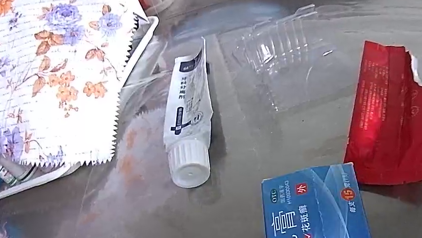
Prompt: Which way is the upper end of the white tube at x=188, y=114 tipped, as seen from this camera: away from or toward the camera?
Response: away from the camera

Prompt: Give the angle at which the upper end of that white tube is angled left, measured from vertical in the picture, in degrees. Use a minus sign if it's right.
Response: 0

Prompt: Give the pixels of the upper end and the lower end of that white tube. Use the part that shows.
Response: x=191, y=40 and x=190, y=188

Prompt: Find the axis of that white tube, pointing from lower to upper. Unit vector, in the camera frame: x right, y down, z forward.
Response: (-0.07, -0.55, 0.83)

